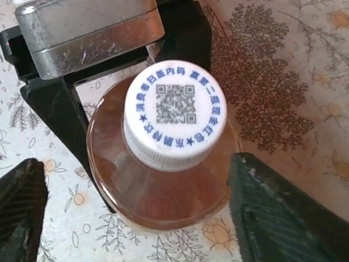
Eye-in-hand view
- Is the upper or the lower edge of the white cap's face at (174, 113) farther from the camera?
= Upper.
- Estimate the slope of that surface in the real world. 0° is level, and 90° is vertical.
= 8 degrees.
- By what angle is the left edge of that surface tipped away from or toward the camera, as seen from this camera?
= 7 degrees toward.
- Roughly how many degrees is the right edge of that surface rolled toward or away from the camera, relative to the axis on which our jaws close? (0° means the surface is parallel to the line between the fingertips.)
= 1 degree away.
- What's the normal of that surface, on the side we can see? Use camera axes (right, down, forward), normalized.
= [0.12, -0.19, -0.97]
